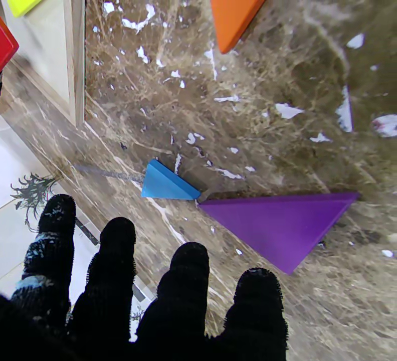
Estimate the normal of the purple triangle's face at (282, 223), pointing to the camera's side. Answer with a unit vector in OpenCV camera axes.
x=-0.63, y=0.47, z=-0.62
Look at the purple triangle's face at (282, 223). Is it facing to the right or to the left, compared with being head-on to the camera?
to the left
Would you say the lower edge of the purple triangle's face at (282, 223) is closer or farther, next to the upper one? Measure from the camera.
farther
